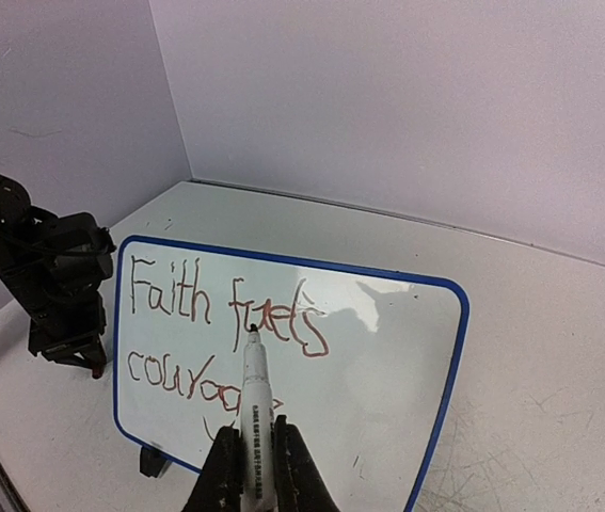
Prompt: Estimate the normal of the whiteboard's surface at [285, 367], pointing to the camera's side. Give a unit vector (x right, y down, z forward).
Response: x=-0.30, y=0.07, z=-0.95

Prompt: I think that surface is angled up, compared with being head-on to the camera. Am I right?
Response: No

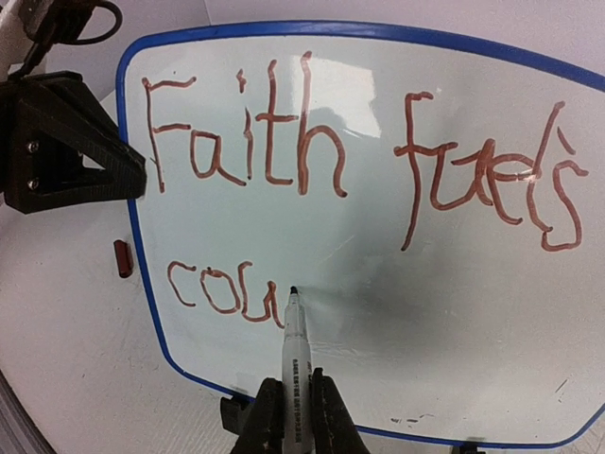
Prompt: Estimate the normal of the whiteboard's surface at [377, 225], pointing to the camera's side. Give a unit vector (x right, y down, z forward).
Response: x=-0.29, y=0.40, z=-0.87

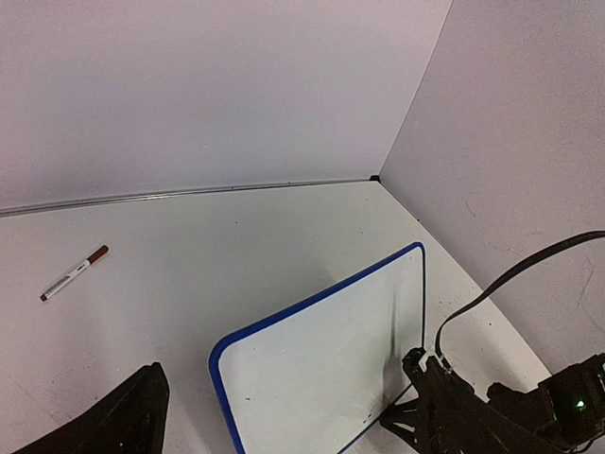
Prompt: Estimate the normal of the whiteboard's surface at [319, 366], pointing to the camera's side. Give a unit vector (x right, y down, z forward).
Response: x=0.67, y=0.12, z=-0.73

